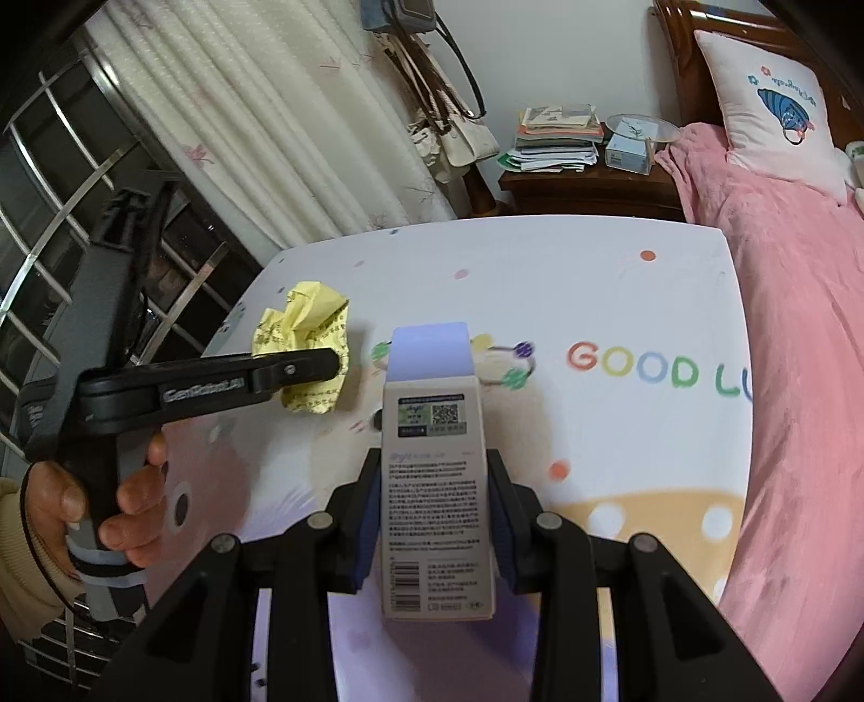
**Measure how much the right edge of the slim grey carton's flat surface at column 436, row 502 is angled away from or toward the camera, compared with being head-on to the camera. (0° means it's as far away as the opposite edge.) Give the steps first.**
Normal (right, down, forward): [-0.15, -0.51, -0.85]
Result: toward the camera by 8°

